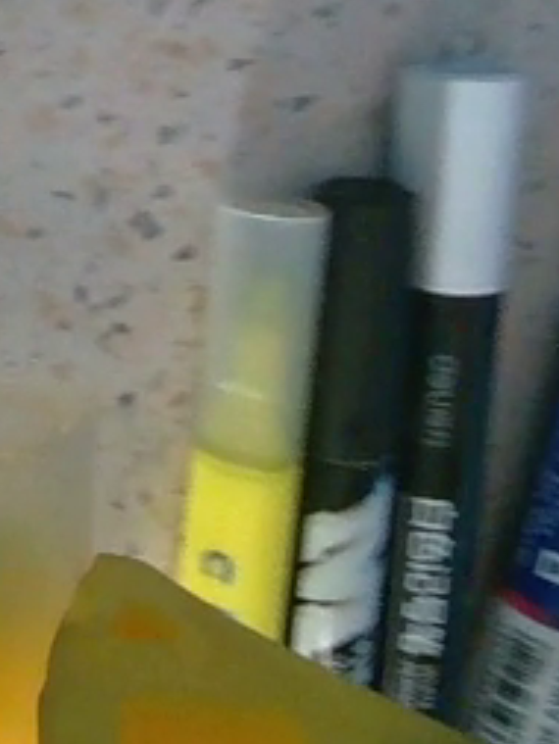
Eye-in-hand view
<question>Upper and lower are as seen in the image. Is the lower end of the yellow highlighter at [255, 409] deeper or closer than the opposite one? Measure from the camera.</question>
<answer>deeper</answer>
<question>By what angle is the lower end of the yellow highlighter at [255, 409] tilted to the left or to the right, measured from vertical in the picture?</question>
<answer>to the left by 7 degrees</answer>
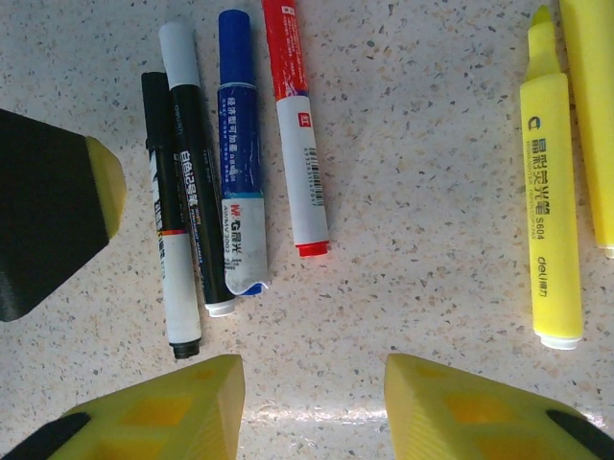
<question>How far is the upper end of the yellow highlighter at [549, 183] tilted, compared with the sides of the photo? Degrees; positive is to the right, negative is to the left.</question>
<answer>-3</answer>
